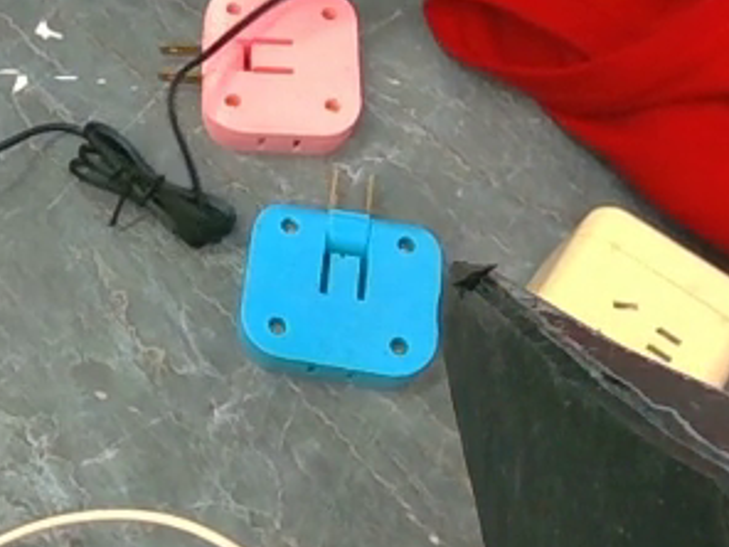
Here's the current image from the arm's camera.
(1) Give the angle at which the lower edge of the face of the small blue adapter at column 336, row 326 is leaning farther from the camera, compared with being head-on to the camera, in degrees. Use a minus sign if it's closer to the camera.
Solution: -19
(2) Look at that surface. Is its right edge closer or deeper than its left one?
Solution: deeper
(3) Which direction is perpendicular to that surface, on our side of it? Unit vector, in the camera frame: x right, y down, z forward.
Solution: x=0.19, y=-0.37, z=-0.91
